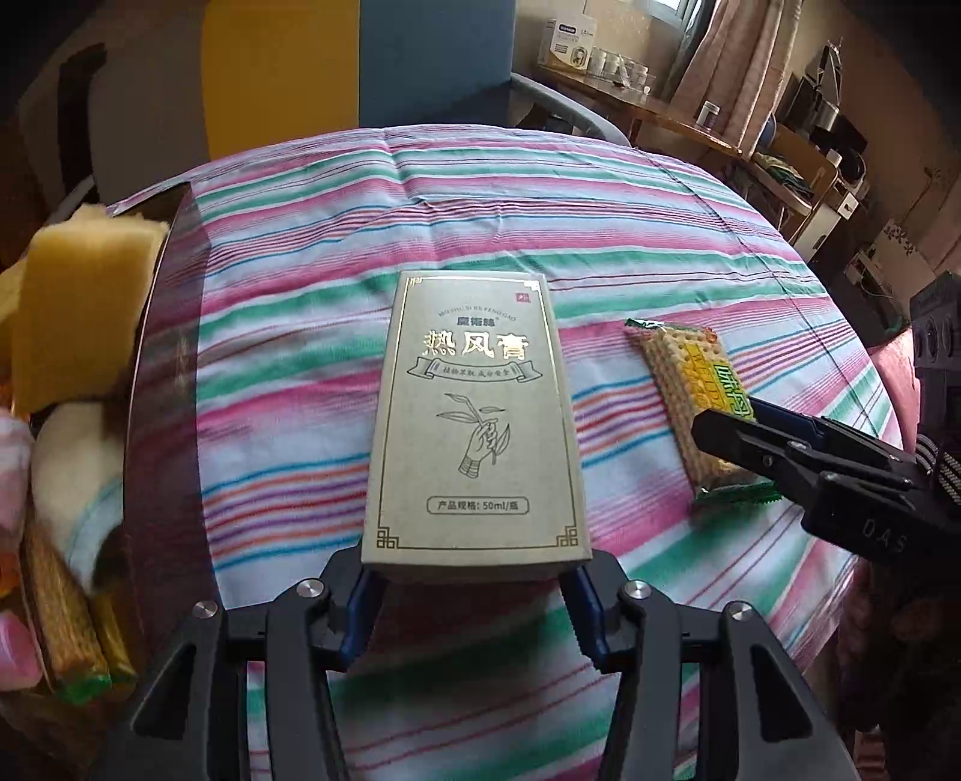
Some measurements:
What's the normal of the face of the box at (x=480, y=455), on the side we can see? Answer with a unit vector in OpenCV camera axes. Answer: (0.04, -0.55, -0.84)
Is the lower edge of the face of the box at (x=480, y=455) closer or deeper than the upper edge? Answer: closer
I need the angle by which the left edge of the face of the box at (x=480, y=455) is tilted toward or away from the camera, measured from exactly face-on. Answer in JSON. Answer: {"direction": "toward", "degrees": 3}
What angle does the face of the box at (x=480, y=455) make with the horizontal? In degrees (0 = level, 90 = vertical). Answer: 5°
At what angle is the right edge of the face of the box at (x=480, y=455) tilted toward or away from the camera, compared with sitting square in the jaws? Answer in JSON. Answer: {"direction": "away", "degrees": 1}
